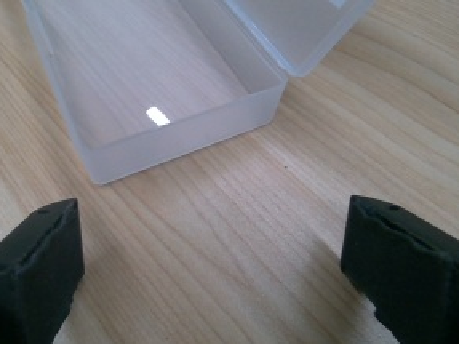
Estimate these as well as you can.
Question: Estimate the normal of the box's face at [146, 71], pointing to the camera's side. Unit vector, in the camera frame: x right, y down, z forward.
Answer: (0.10, -0.54, -0.84)

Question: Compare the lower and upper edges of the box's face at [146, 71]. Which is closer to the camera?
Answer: Lower

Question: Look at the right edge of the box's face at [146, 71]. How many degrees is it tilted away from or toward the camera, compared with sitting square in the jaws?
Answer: Toward by 1 deg

